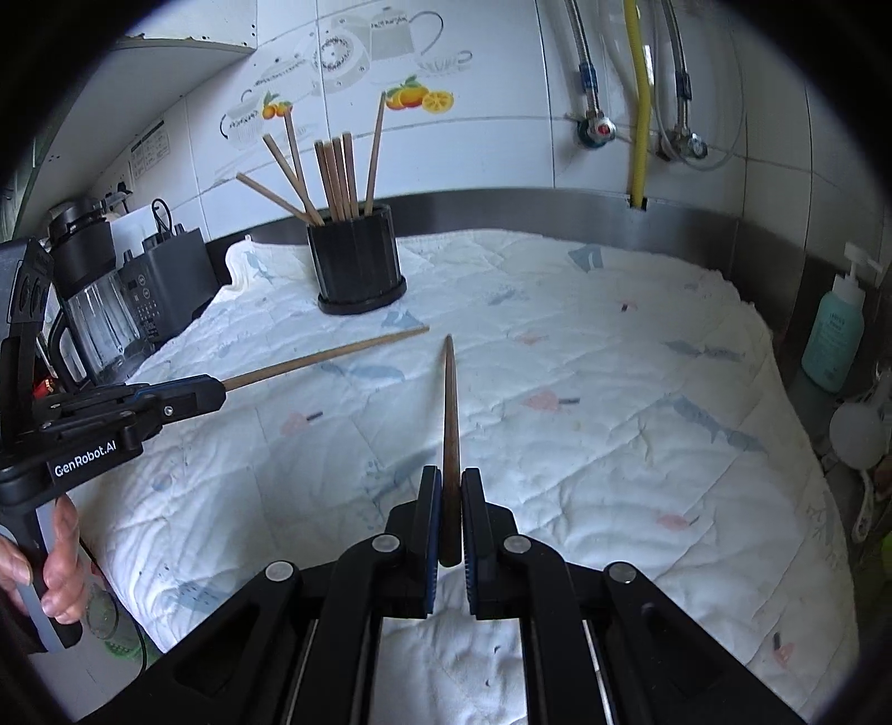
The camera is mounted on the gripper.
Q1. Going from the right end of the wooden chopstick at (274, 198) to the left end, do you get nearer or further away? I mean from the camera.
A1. nearer

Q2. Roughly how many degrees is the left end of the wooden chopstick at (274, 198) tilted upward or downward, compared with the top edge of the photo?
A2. upward by 33°

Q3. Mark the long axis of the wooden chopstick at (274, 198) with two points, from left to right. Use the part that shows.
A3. (236, 174) and (312, 223)

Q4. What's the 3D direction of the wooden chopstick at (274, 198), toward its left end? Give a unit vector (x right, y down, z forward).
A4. x=-0.47, y=-0.25, z=-0.84

